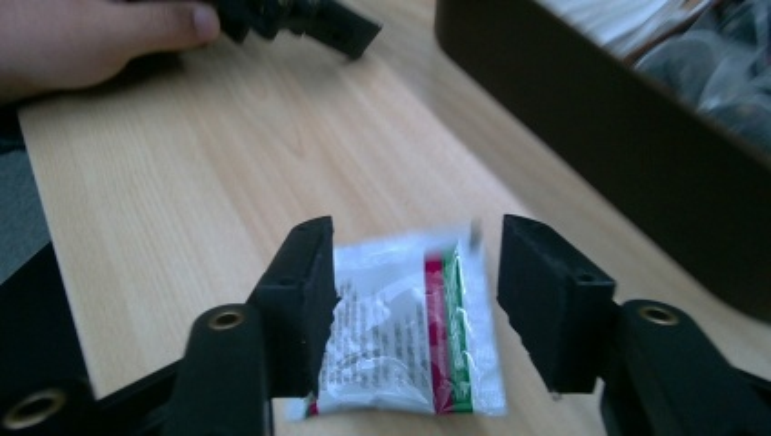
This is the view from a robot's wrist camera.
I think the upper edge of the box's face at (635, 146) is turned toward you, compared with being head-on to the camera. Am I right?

Yep

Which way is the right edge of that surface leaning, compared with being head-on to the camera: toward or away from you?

Toward

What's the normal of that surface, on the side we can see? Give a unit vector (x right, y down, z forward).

(-0.83, 0.52, -0.21)

